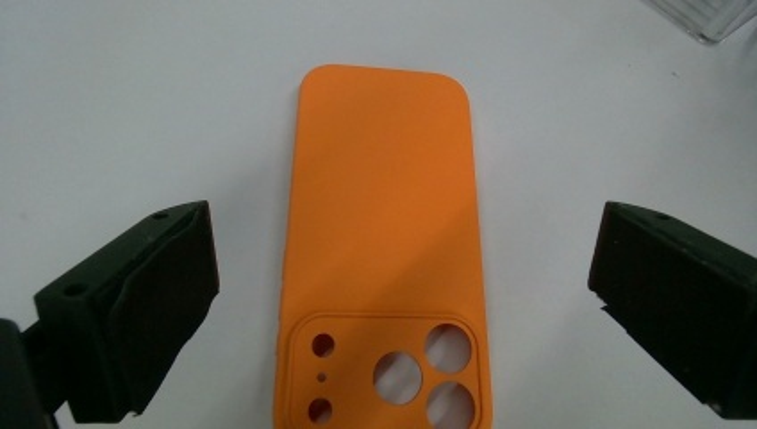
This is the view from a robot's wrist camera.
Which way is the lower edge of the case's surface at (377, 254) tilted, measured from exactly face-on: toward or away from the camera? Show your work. Normal (right, down, forward): [0.12, -0.33, -0.94]
Result: toward
